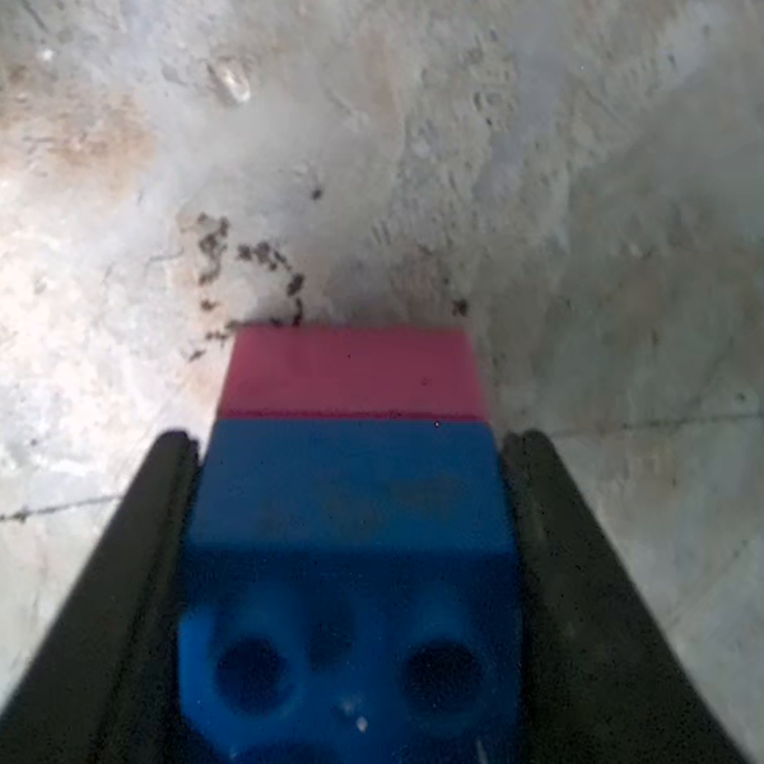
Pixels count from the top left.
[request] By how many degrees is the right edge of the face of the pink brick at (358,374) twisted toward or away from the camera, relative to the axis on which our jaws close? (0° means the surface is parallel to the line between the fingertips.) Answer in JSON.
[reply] {"direction": "away", "degrees": 2}
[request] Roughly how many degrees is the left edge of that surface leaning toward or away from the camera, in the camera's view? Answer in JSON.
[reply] {"direction": "toward", "degrees": 7}
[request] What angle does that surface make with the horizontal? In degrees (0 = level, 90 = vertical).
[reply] 86 degrees
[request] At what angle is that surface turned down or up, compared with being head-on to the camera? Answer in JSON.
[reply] {"direction": "up", "degrees": 65}
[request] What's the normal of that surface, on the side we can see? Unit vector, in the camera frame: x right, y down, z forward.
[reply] (0.05, -0.90, -0.42)
